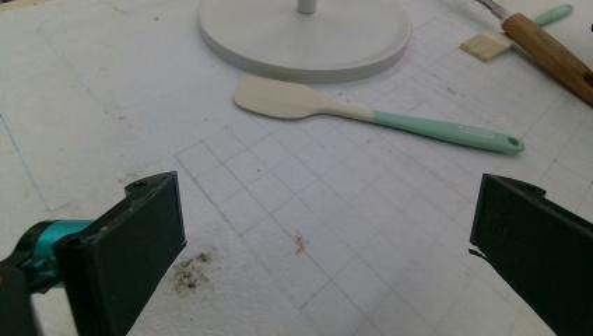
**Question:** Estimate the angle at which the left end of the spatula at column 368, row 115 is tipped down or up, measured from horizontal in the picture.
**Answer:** 11 degrees up.

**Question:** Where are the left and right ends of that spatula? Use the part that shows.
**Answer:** column 235, row 88 and column 524, row 147

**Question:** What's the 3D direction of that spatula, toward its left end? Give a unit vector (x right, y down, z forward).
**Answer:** x=-0.96, y=-0.23, z=0.15

